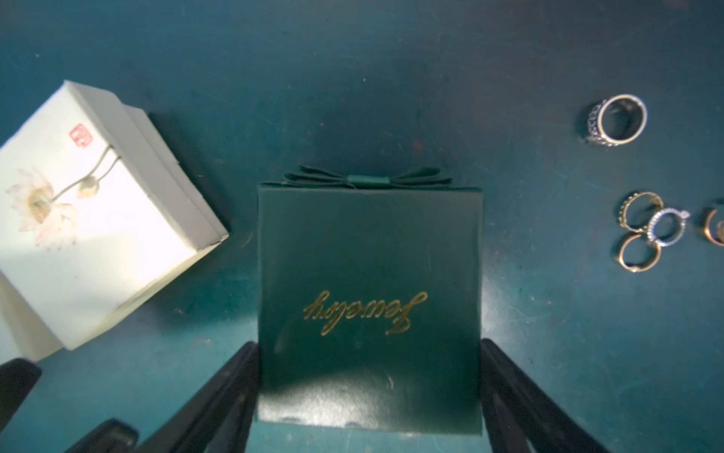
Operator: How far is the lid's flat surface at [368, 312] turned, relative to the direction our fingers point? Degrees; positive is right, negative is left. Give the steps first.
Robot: Normal (right, down, forward): x=0.01, y=-0.02, z=-1.00
Fingers: x=0.00, y=-0.47, z=0.88
Result: 0
